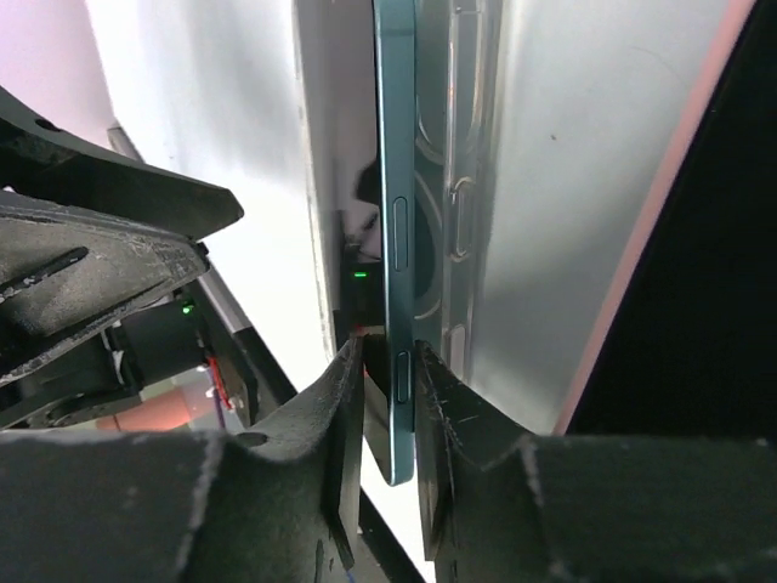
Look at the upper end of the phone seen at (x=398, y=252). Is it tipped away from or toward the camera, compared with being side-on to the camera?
Toward.
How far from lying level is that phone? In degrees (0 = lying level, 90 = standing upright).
3°.
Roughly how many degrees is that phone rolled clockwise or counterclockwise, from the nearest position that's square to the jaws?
0°.
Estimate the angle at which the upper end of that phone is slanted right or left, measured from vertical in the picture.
1° left.
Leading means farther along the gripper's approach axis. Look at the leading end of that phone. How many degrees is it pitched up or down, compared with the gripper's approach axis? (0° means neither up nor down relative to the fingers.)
63° up.
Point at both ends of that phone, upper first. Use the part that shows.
(x=395, y=0) and (x=401, y=485)
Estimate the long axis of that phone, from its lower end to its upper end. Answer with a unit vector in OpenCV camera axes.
[-0.02, -0.91, -0.40]
